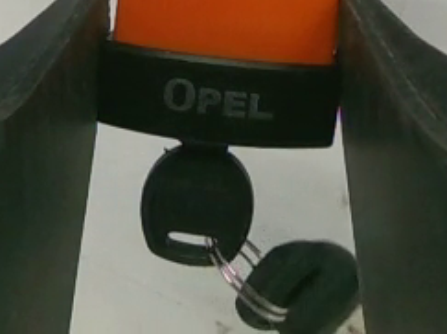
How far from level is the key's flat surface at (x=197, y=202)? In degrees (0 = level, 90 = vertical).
55°.
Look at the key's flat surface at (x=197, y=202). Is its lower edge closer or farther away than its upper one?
Farther away.
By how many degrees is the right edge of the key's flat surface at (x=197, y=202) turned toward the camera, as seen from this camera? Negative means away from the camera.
8
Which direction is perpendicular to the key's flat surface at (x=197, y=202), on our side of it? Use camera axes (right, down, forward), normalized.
x=-0.08, y=0.54, z=-0.84
